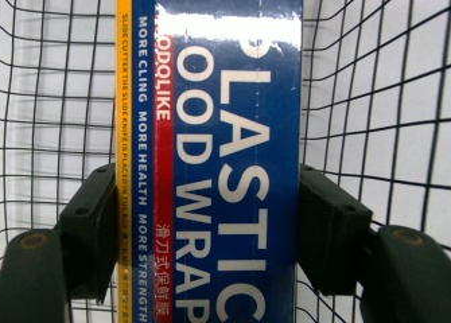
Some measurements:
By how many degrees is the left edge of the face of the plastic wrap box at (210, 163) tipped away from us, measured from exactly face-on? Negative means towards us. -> -7
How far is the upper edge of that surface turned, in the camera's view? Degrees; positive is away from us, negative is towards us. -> -4
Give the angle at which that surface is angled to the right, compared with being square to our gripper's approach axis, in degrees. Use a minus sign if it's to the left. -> 0
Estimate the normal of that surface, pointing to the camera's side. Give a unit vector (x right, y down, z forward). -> (0.17, 0.05, -0.98)
